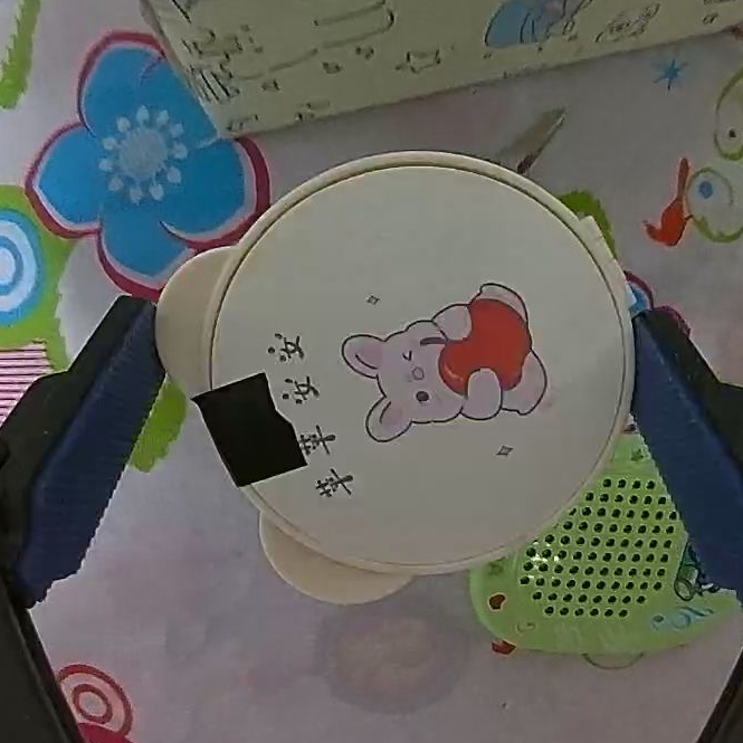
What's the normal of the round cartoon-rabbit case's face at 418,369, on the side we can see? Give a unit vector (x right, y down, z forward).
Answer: [-0.03, 0.10, -0.99]
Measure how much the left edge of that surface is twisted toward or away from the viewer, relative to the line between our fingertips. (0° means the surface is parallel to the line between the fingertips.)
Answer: 1° away
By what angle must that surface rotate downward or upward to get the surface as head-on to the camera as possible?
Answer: Turn it 5° up
